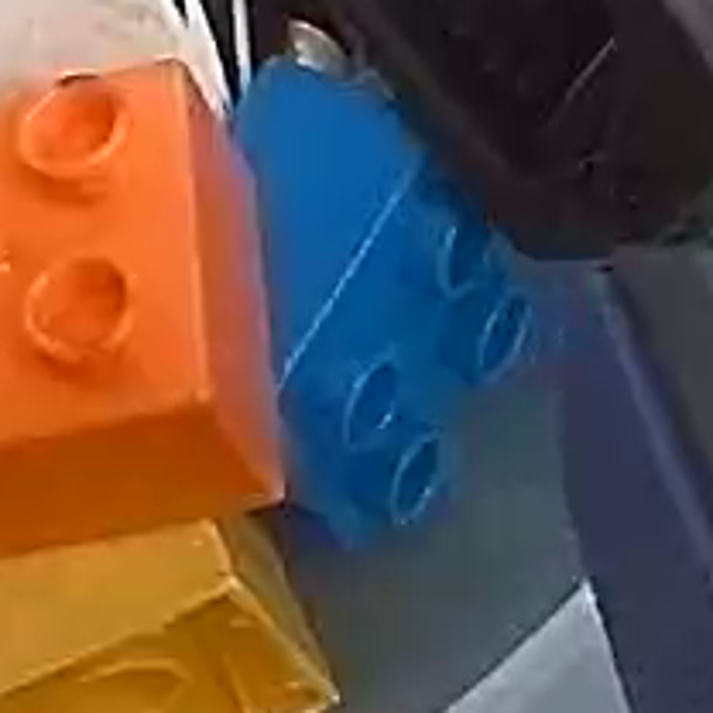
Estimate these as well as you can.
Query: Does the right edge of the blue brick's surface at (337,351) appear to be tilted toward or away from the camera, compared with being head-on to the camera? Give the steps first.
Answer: Normal (right, down, forward): (0.62, 0.30, -0.72)
Result: away
